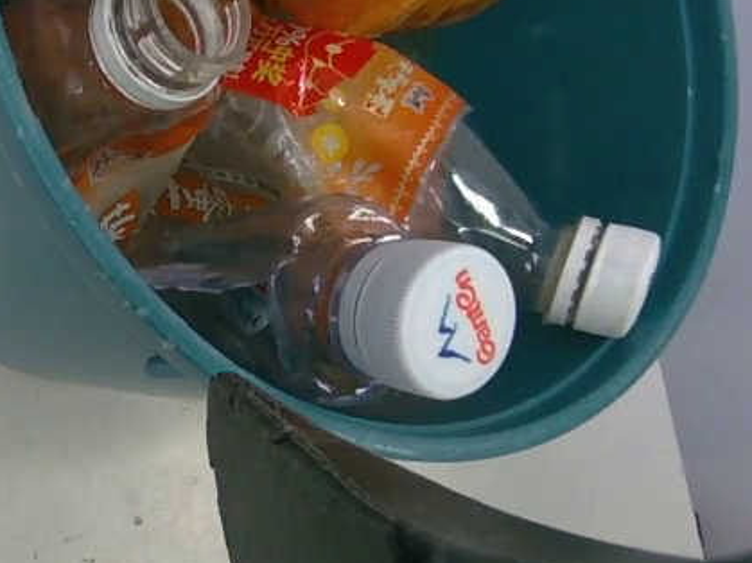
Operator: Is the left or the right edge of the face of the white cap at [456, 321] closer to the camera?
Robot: The left edge
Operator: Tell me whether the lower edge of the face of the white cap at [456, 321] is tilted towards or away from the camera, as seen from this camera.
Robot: Away
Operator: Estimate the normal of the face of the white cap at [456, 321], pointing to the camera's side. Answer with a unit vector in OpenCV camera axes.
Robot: [0.66, 0.11, -0.75]
